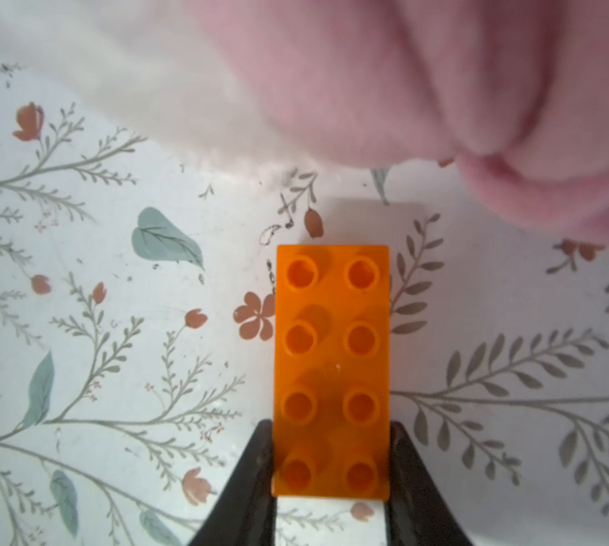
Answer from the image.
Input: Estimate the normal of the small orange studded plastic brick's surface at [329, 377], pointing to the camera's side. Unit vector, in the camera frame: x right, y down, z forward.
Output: (-0.14, -0.08, -0.99)
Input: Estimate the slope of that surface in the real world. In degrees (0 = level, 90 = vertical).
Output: 6 degrees
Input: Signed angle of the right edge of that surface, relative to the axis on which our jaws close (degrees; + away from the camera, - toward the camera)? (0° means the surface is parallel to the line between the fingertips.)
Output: -3
